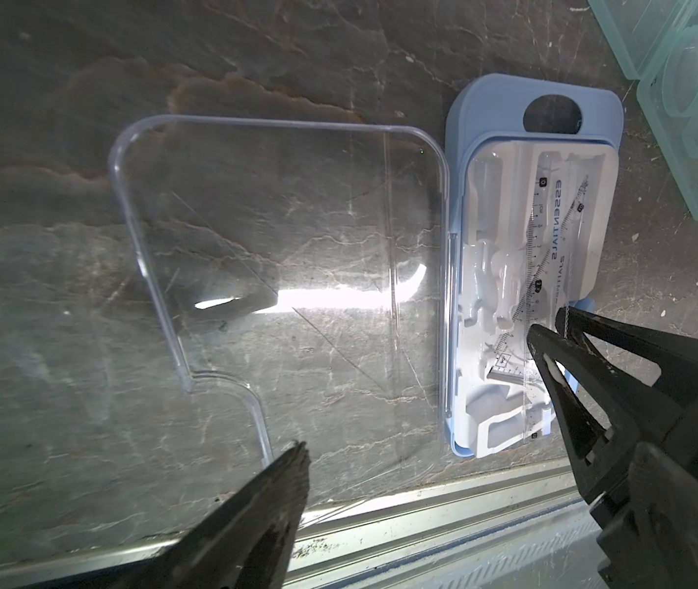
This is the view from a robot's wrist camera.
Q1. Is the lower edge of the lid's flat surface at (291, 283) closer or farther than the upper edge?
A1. Farther.

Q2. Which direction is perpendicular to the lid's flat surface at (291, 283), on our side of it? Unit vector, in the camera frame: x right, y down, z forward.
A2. (0.22, 0.39, -0.89)

